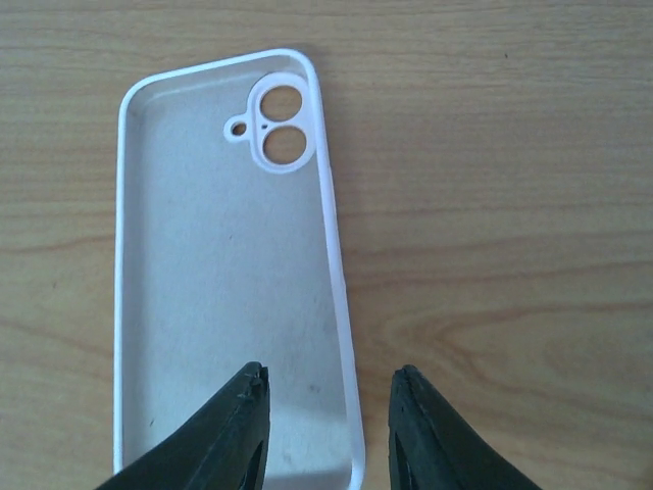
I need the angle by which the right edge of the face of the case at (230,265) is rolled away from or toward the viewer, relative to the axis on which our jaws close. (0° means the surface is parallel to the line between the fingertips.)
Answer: 7 degrees toward.
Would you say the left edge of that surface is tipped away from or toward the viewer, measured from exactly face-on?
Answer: Away.
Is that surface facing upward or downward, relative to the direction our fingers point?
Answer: Up.
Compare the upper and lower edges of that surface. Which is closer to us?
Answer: Lower.
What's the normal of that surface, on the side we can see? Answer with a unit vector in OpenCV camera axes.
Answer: (-0.14, -0.23, -0.96)
